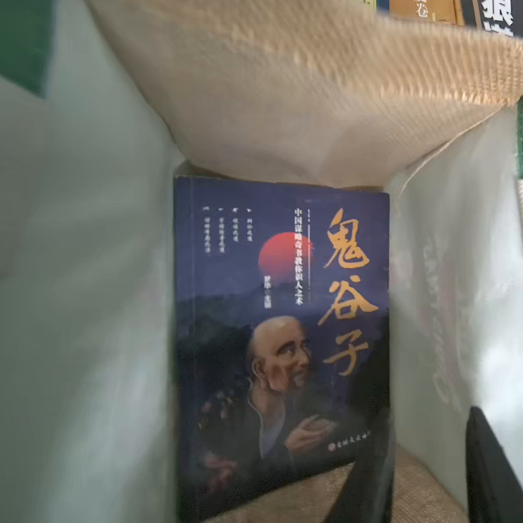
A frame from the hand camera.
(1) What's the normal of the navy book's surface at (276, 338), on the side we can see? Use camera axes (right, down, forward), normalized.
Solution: x=0.07, y=0.02, z=-1.00
